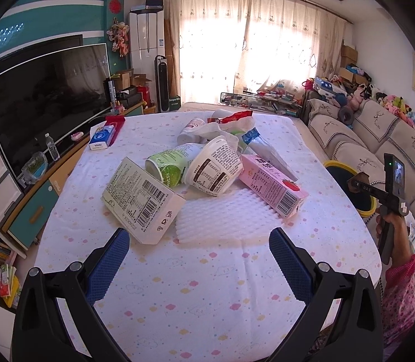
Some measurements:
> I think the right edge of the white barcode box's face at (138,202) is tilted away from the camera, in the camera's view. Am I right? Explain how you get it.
Normal (right, down, forward): [-0.32, -0.33, -0.89]
Result: Nope
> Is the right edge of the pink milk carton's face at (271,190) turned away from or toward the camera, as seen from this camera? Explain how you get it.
Normal (right, down, forward): [-0.77, 0.08, -0.64]
Result: Toward
